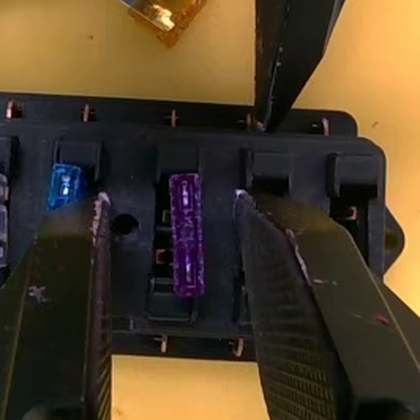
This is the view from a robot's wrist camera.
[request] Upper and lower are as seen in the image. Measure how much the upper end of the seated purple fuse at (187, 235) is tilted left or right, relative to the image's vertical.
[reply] Left by 2 degrees
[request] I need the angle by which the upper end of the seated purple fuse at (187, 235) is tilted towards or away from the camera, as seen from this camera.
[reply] Away by 7 degrees
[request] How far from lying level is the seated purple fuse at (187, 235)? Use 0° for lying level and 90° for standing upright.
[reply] 8 degrees
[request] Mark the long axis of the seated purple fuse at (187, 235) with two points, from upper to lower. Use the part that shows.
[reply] (184, 174) and (189, 297)
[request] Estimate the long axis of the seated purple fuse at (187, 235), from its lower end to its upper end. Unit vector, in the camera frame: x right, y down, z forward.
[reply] (-0.04, -0.99, 0.16)
